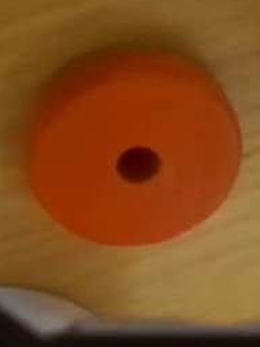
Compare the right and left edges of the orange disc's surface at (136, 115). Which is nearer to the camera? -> left
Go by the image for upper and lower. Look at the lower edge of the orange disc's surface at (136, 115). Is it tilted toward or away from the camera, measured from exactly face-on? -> away
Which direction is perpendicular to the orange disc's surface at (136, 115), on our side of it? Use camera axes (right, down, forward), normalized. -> (0.17, 0.54, -0.82)
